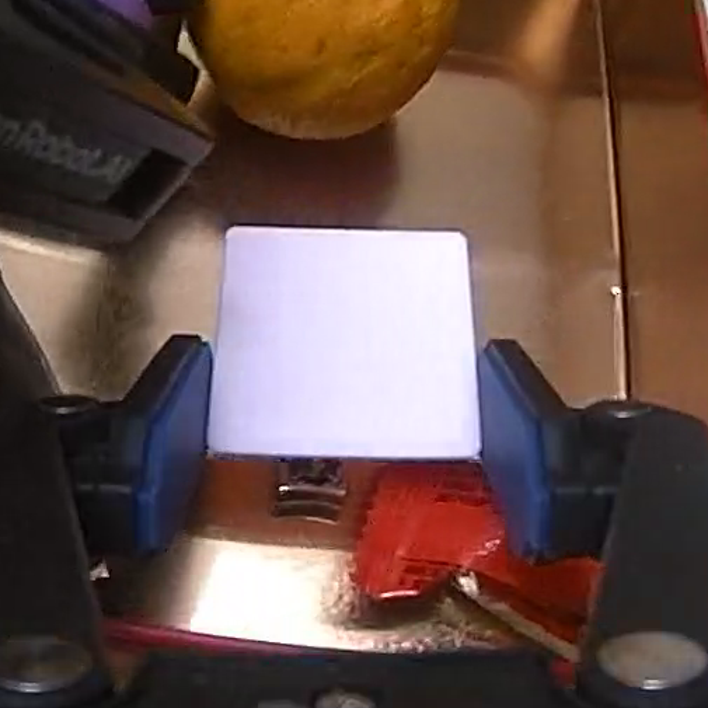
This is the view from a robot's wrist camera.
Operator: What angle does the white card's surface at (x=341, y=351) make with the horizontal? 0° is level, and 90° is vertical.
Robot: 6°.
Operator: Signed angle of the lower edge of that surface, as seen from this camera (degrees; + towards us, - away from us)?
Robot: 24
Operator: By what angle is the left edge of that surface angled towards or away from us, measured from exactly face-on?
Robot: Towards us by 3°.
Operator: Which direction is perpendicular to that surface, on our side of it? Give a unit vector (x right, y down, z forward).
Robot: [0.06, -0.41, -0.91]
